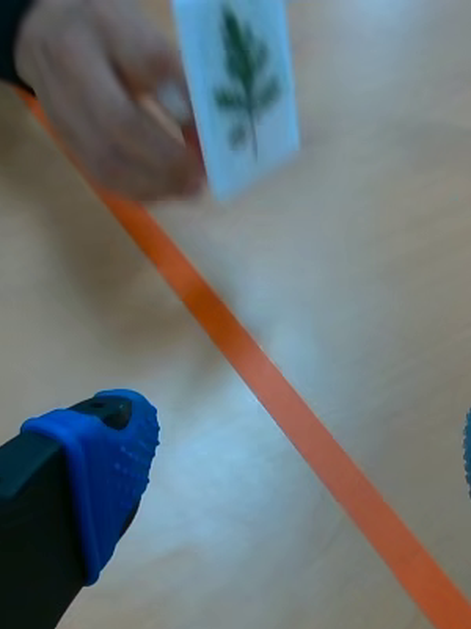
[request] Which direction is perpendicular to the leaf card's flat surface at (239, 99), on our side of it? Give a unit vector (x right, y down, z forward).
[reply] x=0.68, y=0.41, z=-0.61
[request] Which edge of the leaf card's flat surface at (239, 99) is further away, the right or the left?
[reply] the right edge
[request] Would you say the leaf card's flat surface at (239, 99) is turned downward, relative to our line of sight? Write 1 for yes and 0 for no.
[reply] 1
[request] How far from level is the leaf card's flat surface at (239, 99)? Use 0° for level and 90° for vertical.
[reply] 74°
